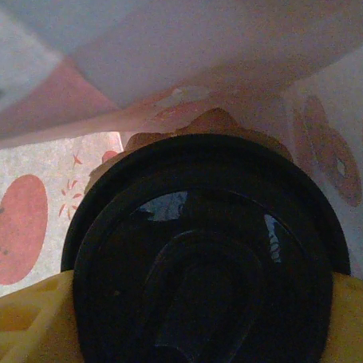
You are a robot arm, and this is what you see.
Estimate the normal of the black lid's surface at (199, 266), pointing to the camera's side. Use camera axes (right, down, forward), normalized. [-0.10, 0.04, -0.99]
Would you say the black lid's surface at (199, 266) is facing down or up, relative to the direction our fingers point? Up.
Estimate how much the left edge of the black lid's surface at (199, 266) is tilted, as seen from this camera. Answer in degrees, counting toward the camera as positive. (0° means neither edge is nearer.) -3
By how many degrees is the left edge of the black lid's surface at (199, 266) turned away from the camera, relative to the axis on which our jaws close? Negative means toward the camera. 2
